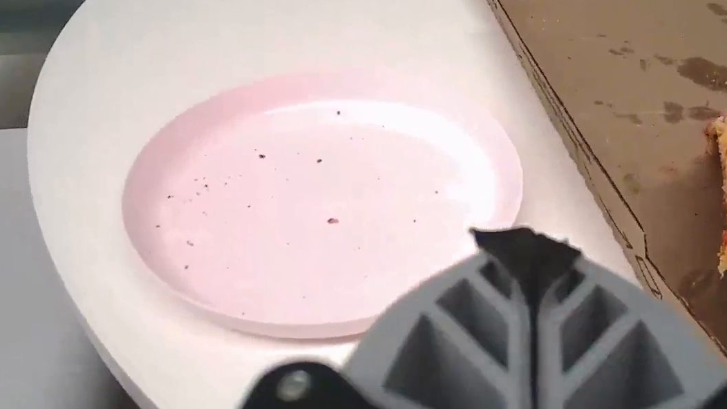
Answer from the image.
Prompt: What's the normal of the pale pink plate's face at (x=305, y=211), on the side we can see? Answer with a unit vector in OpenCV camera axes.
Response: x=-0.02, y=-0.75, z=-0.66

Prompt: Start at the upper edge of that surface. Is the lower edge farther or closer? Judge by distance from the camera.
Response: Closer

